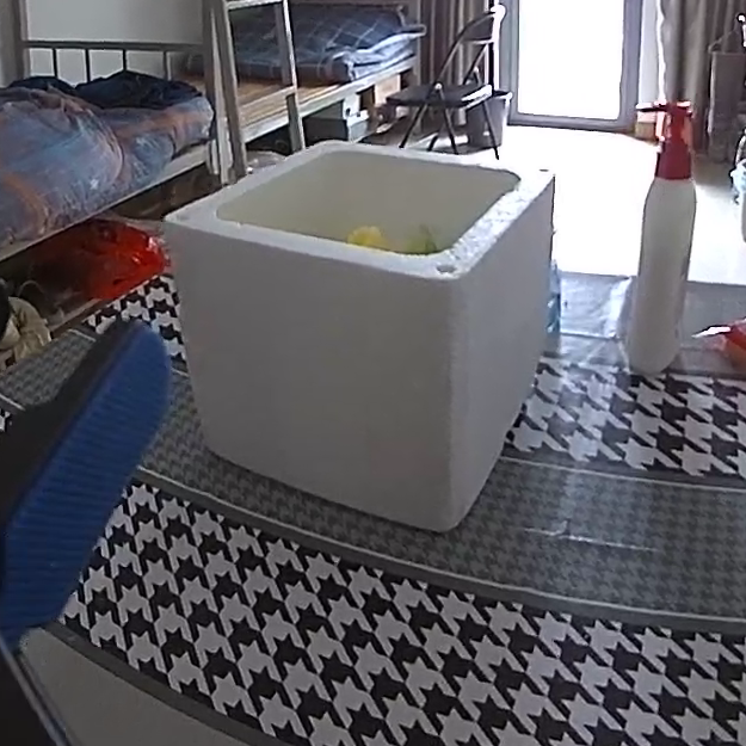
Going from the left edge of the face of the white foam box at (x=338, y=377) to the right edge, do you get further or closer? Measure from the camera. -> closer
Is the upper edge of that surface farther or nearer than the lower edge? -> nearer
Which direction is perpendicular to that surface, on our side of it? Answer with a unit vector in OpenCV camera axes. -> [-0.45, 0.50, -0.74]
